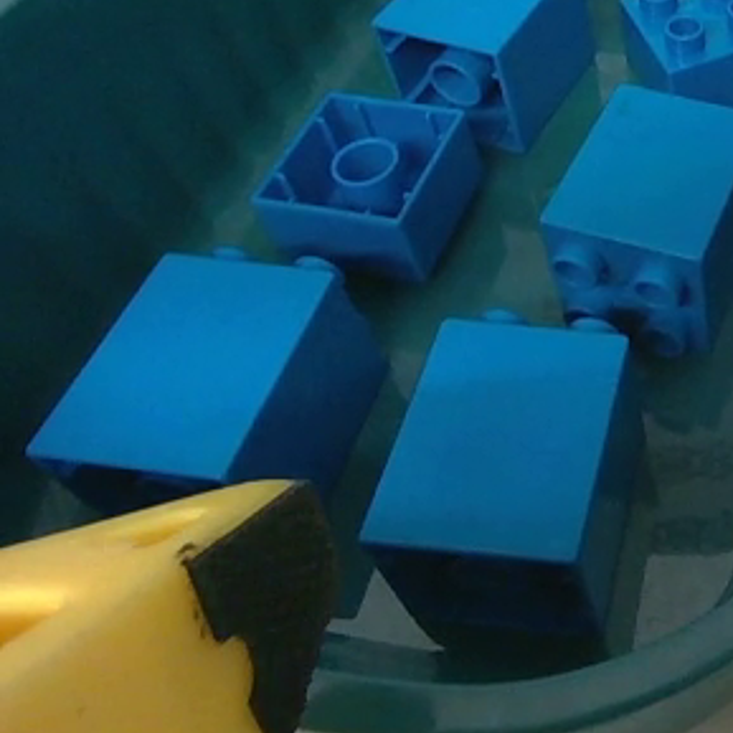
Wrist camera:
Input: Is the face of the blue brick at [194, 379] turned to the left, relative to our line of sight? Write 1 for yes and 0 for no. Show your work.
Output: Normal (right, down, forward): (-0.28, -0.53, -0.80)
Result: 1
